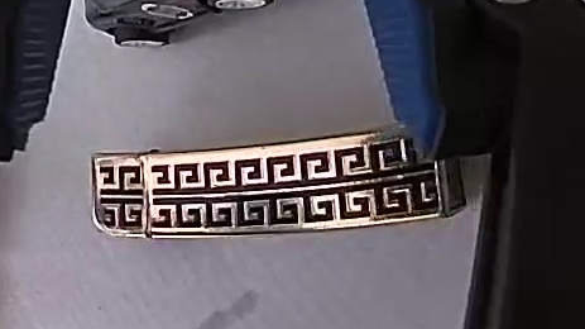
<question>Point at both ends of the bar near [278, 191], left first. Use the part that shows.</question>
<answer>[91, 192] and [463, 170]</answer>
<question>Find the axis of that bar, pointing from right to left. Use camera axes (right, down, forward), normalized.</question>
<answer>x=-0.90, y=0.07, z=0.43</answer>
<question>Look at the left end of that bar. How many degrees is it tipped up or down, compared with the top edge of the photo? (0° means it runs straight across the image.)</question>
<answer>down by 3 degrees</answer>
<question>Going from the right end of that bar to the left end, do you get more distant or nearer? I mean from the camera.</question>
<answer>more distant</answer>
